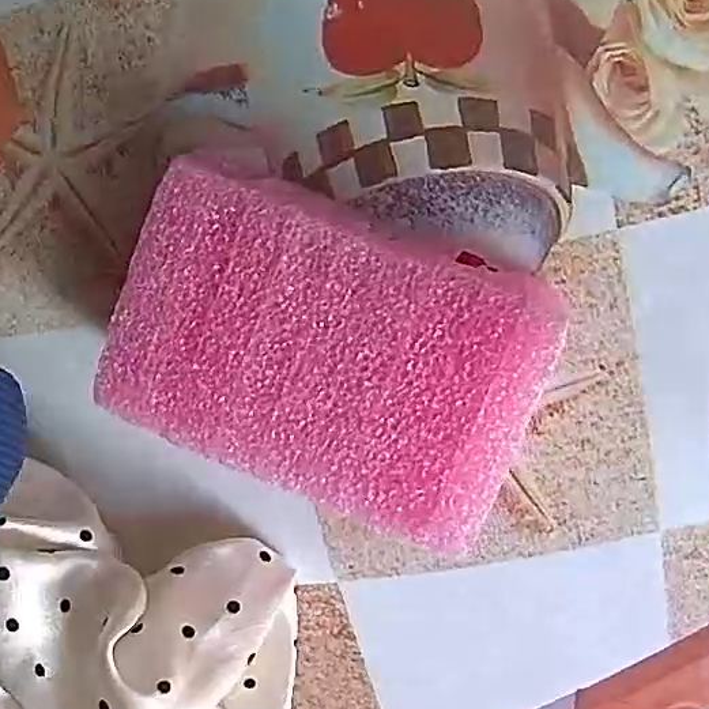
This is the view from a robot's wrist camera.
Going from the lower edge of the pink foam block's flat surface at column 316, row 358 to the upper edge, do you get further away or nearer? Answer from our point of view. nearer
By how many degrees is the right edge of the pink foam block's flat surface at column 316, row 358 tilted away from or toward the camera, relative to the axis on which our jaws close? toward by 8°
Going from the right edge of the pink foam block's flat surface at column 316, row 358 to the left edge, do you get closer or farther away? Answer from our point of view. farther away
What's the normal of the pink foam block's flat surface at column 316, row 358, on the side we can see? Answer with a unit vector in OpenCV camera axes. [-0.16, 0.23, -0.96]
